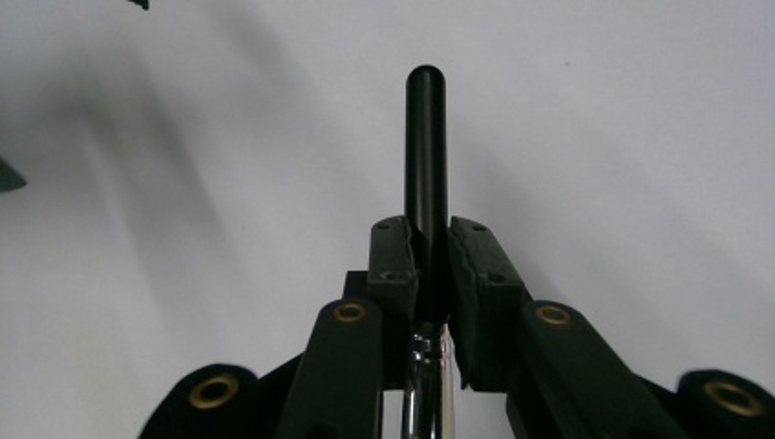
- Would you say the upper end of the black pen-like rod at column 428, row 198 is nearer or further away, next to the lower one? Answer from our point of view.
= Further away
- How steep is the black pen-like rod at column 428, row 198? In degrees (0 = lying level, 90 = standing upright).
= 13 deg
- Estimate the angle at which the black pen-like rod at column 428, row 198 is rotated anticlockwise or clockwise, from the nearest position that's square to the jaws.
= Anticlockwise by 2 deg
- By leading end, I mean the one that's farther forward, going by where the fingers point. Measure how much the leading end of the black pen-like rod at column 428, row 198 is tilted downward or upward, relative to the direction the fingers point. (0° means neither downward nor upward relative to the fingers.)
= Upward by 63 deg
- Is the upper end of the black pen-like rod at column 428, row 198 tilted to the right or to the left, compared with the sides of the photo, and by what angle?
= To the left by 3 deg
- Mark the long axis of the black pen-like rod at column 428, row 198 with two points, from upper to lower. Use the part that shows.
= column 422, row 66 and column 434, row 326
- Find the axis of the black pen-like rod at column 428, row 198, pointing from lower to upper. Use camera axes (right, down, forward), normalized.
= x=-0.03, y=-0.99, z=0.16
